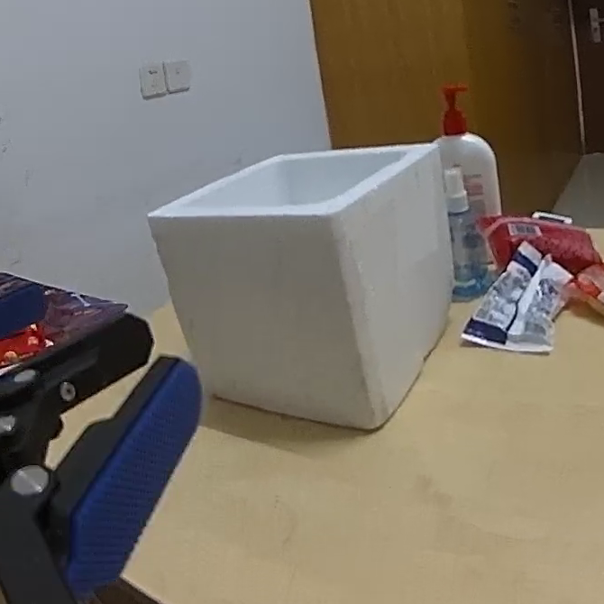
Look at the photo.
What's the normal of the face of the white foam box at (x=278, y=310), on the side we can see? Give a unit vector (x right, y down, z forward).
(-0.53, 0.46, -0.71)
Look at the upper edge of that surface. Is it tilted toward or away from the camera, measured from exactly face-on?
Toward
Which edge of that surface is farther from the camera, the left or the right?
Left
